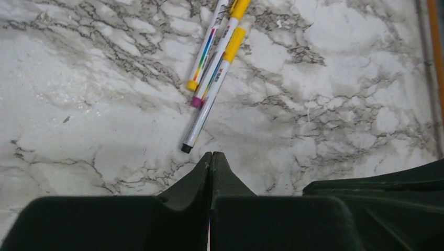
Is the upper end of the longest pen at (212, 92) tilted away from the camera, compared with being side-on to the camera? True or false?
true

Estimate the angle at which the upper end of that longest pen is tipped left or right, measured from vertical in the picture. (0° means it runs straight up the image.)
right by 24°

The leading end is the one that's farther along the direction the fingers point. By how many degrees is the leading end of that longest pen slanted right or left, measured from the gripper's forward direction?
right by 27°

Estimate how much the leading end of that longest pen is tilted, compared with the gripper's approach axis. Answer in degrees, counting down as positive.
-32

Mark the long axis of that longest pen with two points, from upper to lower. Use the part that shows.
(241, 28) and (186, 152)

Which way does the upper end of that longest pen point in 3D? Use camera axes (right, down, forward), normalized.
[0.39, -0.91, 0.15]

